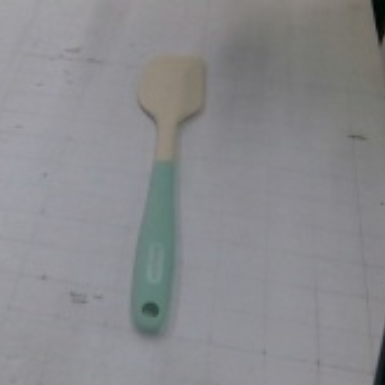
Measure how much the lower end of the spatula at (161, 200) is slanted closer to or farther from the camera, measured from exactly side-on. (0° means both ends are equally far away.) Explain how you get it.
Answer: Ends: lower (146, 332); upper (176, 56)
Axis, upper to lower (right, down, forward): [-0.03, 0.72, -0.70]
Result: 47 degrees closer
